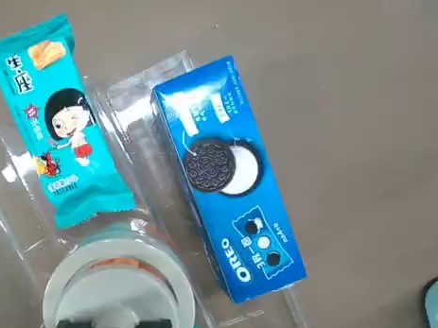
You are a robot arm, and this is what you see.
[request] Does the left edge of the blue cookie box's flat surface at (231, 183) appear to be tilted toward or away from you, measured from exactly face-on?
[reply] toward
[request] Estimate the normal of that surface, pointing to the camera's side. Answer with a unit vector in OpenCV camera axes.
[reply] (0.21, -0.01, -0.98)
